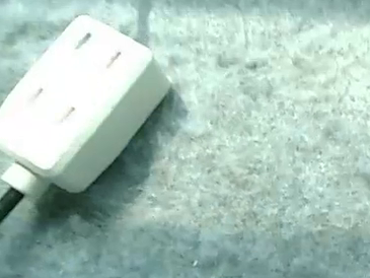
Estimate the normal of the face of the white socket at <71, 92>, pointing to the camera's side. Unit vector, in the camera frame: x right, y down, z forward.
x=-0.29, y=-0.39, z=-0.87
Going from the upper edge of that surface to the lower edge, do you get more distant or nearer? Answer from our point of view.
nearer
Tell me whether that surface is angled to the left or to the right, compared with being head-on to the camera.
left
